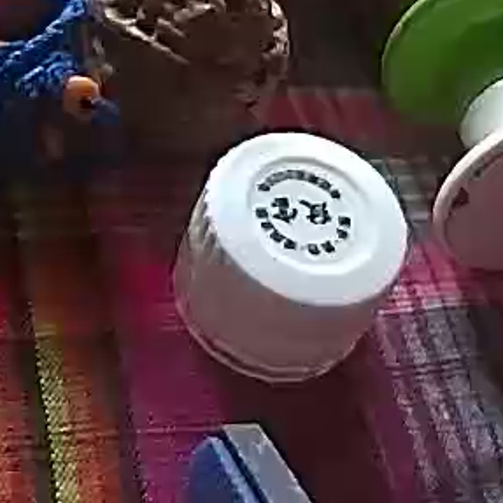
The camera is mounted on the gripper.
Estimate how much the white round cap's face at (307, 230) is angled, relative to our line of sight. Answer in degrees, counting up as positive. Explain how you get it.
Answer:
Normal (right, down, forward): [0.28, -0.55, -0.79]
Result: 36
